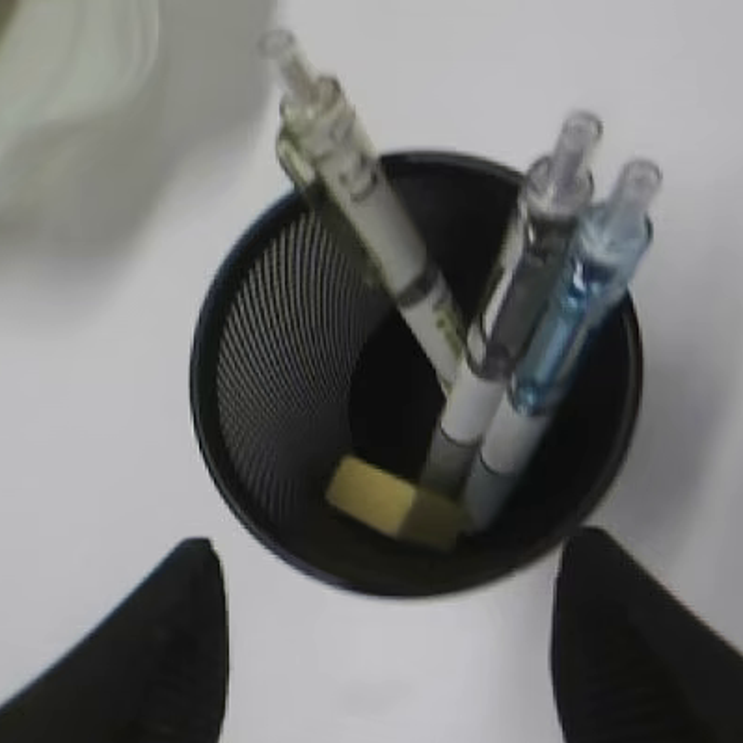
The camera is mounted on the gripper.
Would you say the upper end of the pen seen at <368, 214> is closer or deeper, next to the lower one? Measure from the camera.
closer
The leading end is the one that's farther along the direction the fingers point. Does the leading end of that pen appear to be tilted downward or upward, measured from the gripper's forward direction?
downward
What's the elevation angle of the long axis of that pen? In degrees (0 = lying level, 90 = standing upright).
60 degrees
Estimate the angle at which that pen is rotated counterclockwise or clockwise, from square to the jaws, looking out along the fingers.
28 degrees counterclockwise
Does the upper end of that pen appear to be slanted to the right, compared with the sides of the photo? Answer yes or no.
no
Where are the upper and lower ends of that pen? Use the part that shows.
<258, 40> and <468, 372>
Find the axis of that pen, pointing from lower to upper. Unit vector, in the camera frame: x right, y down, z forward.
[-0.42, -0.54, -0.73]
